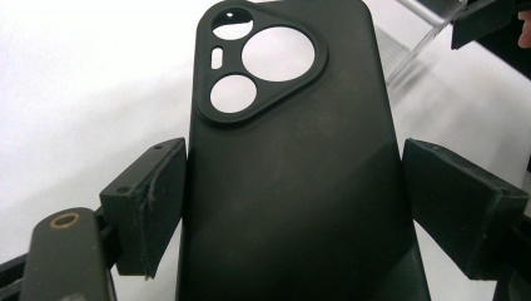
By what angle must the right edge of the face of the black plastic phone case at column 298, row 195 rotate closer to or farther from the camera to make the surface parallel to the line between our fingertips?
turn it farther from the camera by 5°
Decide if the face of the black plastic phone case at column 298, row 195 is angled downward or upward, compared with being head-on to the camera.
up
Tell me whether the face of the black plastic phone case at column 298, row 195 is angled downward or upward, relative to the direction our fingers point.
up
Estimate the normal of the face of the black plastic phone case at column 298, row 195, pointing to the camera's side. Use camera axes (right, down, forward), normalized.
[-0.09, -0.30, -0.95]
